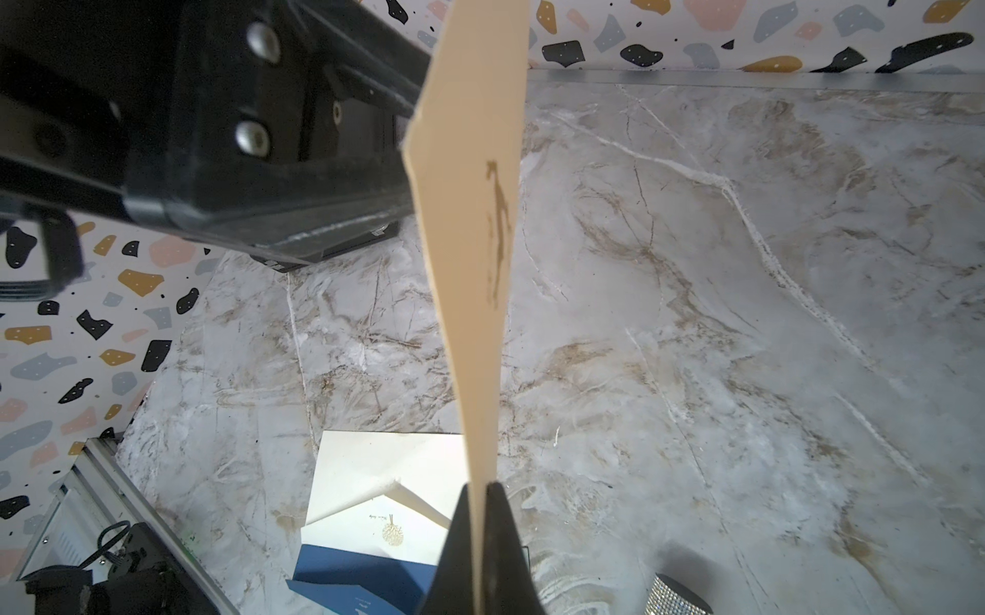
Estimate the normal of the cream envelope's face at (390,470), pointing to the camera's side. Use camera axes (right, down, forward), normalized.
(-0.30, -0.36, -0.88)
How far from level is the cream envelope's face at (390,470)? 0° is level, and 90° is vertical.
3 degrees.
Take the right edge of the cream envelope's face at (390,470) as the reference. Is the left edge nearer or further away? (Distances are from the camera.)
Further away.
